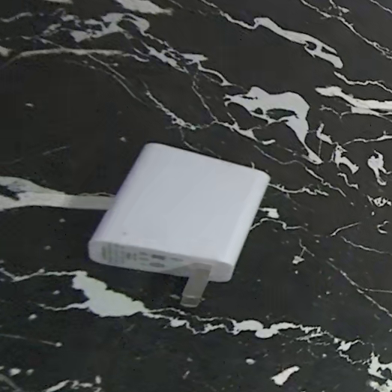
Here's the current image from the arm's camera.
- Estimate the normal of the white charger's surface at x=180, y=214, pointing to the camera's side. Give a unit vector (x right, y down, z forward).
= (0.02, -0.42, -0.91)
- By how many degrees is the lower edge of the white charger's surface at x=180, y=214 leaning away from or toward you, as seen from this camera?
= toward me by 23 degrees
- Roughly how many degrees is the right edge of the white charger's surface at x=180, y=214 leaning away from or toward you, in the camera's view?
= 0 degrees
